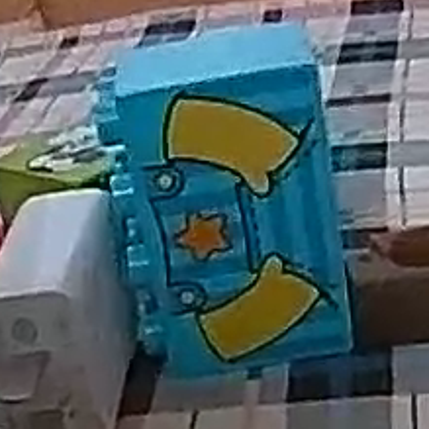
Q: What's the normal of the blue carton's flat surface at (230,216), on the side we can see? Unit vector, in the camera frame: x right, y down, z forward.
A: x=0.04, y=0.37, z=-0.93
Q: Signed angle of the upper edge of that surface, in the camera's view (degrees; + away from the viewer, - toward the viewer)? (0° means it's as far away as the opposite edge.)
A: -22
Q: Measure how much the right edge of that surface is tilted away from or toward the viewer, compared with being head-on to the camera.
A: Away from the viewer by 3 degrees
